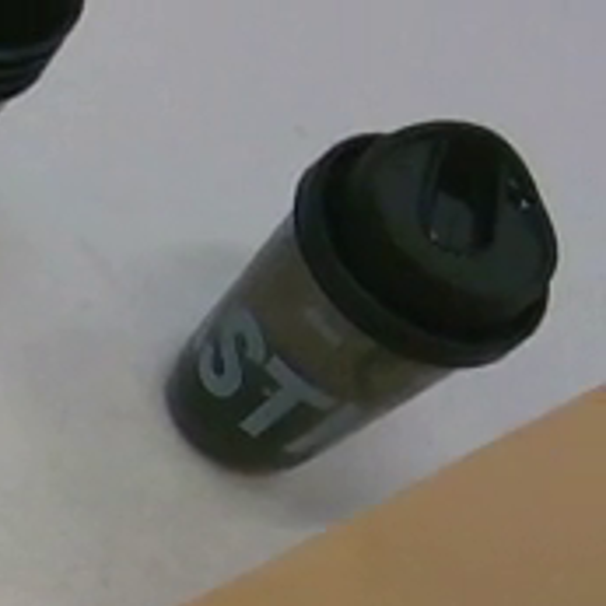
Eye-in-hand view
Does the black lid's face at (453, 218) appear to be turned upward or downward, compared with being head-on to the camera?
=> up
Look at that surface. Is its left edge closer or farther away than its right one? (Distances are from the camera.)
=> closer
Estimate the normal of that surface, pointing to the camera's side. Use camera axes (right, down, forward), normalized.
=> (0.60, -0.59, -0.54)
